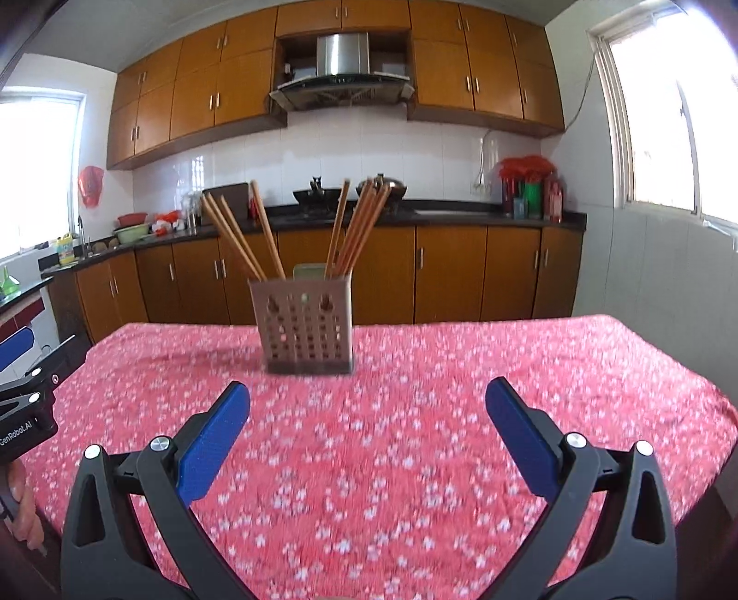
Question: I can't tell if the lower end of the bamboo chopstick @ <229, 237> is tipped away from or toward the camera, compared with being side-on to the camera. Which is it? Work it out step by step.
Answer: Ends: lower <257, 278>; upper <203, 194>
Axis, upper to lower (right, down, forward): (0.32, 0.69, 0.65)
Result: Away.

